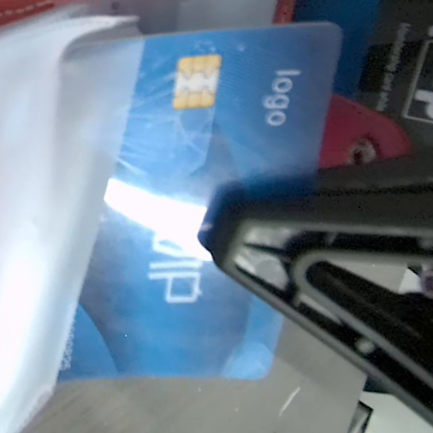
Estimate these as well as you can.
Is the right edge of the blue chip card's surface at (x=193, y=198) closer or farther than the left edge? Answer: Farther.
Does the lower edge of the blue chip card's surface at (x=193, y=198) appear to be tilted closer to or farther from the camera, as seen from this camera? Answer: Farther.
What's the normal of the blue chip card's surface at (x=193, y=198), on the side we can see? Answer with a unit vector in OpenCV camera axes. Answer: (0.39, 0.55, -0.74)
